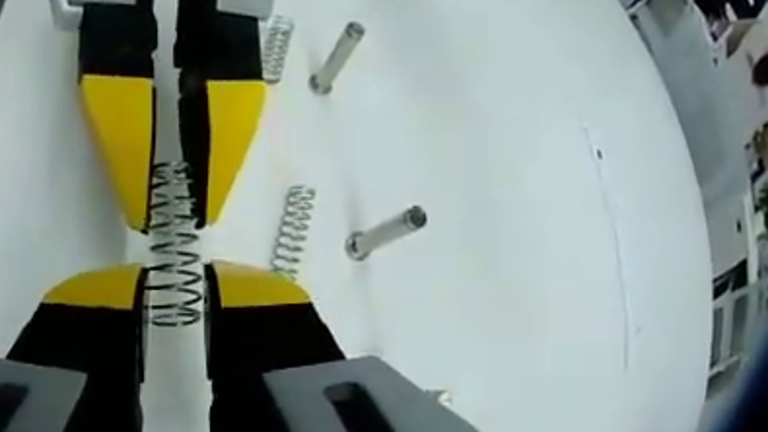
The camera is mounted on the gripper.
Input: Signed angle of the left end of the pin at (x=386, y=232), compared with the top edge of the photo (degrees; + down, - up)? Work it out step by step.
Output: Ends: left (x=347, y=251); right (x=425, y=212)
Result: 26
